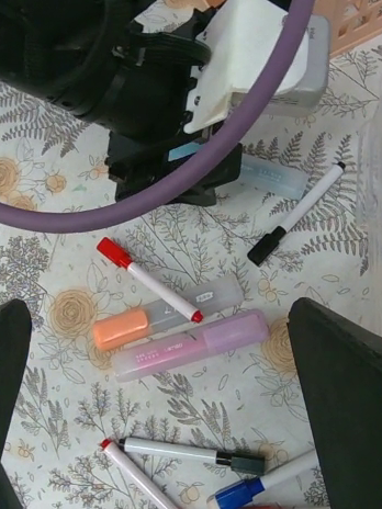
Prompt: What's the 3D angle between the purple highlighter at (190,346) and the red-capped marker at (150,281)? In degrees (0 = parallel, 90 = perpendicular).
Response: 56°

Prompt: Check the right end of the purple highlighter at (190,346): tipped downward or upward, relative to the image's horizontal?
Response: upward

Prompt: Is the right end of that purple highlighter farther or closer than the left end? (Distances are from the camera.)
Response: closer

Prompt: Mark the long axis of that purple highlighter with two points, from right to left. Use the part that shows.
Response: (266,322) and (114,370)

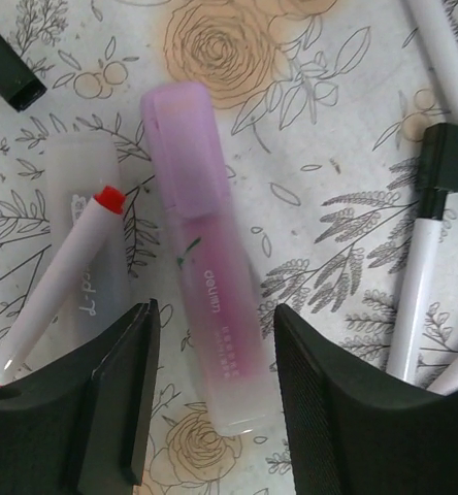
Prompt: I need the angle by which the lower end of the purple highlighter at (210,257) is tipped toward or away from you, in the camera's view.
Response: away from me by 8°

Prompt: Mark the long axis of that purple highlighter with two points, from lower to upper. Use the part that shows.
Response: (246,432) and (175,83)

